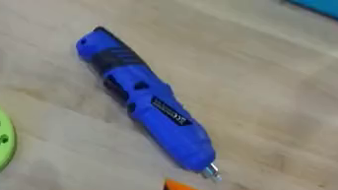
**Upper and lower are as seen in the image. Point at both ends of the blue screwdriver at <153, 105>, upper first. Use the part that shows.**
<89, 30> and <217, 181>

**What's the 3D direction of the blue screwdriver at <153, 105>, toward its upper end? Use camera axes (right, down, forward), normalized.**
[-0.65, -0.76, 0.05]

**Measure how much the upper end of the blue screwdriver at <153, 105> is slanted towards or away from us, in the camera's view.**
3° away from us

